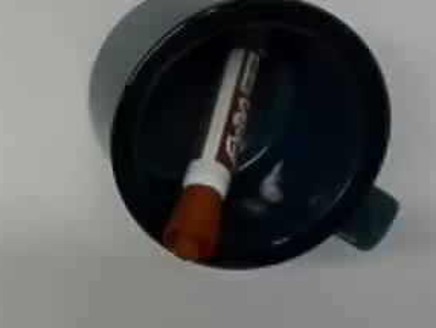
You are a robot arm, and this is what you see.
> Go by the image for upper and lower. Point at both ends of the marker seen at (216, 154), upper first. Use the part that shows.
(250, 48) and (183, 259)
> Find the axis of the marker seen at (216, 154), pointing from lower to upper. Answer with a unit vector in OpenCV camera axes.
(0.23, -0.76, 0.60)
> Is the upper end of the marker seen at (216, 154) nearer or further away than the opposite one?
Further away
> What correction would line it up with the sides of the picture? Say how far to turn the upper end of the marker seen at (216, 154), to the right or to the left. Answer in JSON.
{"turn": "left", "degrees": 18}
